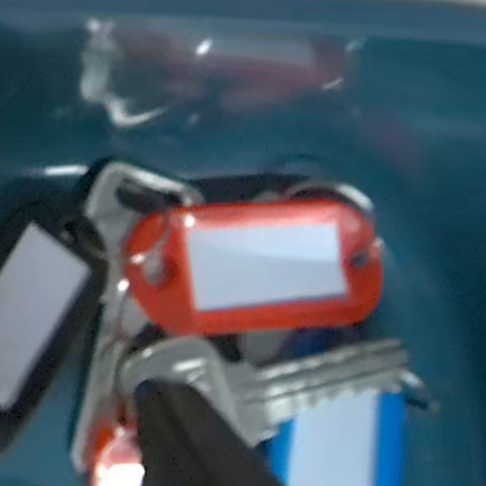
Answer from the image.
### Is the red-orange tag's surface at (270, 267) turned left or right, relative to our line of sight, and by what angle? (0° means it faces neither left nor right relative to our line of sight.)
right by 24°

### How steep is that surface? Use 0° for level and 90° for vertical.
3°

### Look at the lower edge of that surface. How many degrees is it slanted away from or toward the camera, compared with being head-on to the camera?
away from the camera by 2°

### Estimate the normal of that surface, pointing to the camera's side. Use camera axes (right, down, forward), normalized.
[0.38, 0.01, -0.93]

